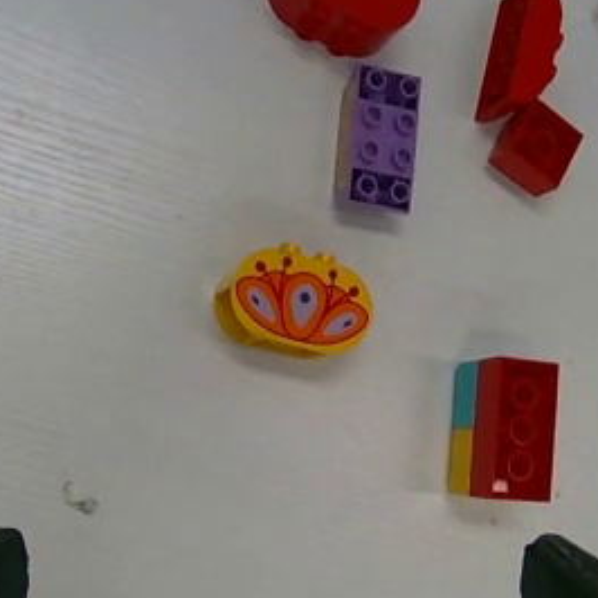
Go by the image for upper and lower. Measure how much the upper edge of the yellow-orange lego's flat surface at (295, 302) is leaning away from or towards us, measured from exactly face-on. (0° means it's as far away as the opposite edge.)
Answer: 7 degrees away
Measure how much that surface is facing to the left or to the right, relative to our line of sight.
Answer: 18 degrees right
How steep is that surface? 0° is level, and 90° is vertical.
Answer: 1 degree
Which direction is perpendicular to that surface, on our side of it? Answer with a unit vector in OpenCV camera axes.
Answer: [0.31, -0.12, -0.94]
